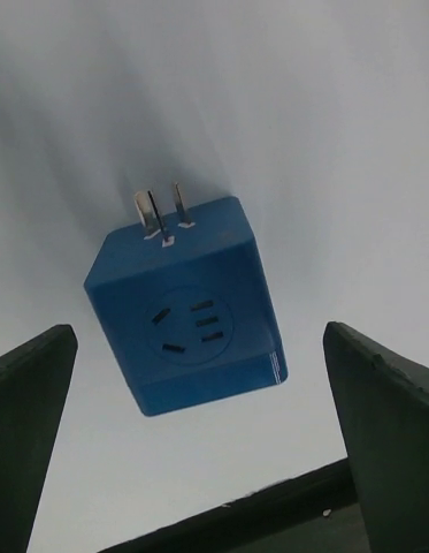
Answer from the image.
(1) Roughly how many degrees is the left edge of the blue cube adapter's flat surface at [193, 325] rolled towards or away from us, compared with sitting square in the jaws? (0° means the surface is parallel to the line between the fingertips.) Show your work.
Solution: Normal (right, down, forward): [0.03, 0.39, -0.92]
Line between the fingertips: [1.00, -0.01, 0.02]
Result: 0°
